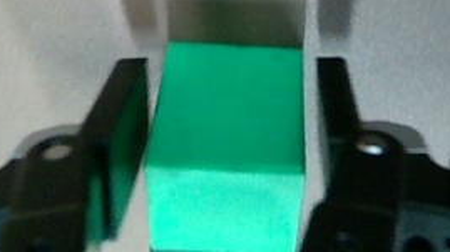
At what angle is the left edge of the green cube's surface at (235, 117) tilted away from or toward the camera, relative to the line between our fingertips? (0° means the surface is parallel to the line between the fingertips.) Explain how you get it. Normal (right, down, forward): (0.01, -0.60, -0.80)
Line between the fingertips: (1.00, 0.00, -0.07)
Result: 4° toward.
